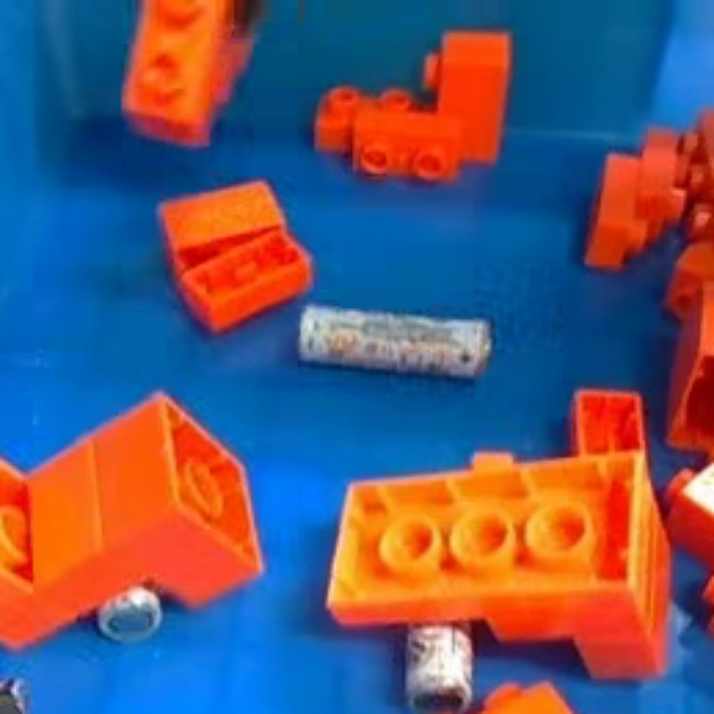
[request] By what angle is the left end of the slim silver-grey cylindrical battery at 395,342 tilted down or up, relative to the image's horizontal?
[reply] Up by 5°
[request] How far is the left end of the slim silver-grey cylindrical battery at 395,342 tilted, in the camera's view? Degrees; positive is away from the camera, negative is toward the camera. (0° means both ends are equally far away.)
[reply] 3
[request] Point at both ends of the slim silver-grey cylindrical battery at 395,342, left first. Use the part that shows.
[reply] 300,334 and 491,350
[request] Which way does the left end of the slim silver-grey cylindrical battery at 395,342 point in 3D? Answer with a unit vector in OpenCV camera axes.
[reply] [-0.99, -0.09, 0.08]
